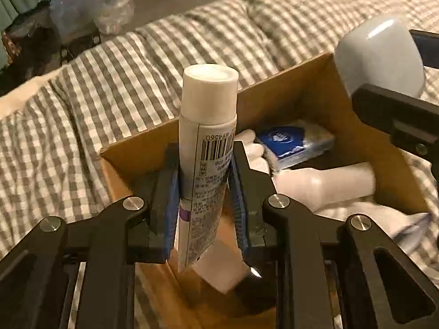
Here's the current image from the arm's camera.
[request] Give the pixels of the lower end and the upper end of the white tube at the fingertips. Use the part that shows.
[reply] 193,271 and 211,64
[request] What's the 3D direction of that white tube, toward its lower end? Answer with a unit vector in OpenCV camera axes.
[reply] x=-0.09, y=0.77, z=0.63
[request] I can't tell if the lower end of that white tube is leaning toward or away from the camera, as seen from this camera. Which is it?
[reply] away
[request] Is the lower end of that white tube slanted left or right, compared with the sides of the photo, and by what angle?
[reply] left by 5 degrees
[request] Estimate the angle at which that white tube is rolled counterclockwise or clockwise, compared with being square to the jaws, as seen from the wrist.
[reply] clockwise by 3 degrees
